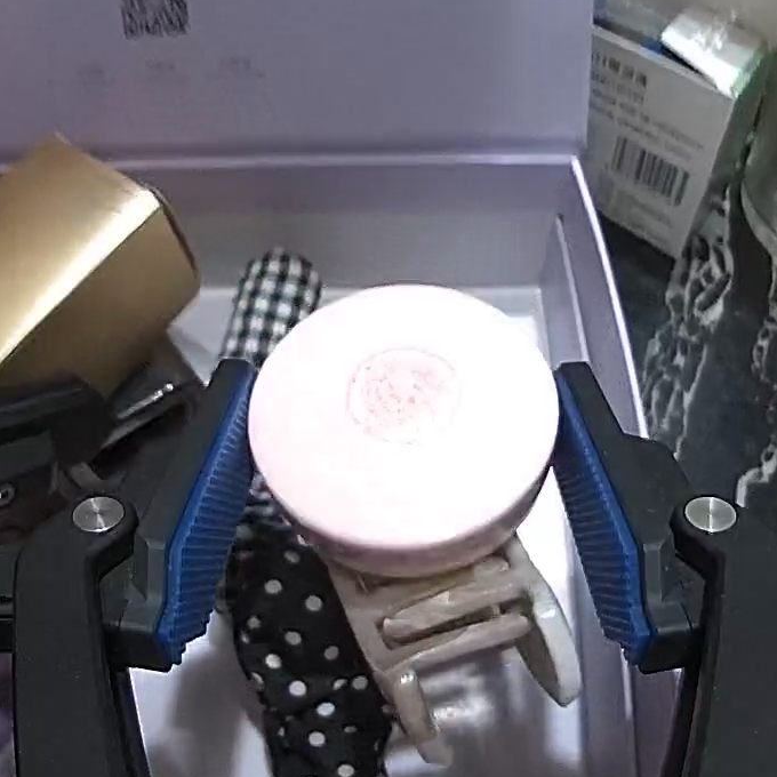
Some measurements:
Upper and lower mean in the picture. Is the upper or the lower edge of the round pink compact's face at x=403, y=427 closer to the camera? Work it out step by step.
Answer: Normal (right, down, forward): (-0.08, -0.44, -0.89)
Result: The lower edge.
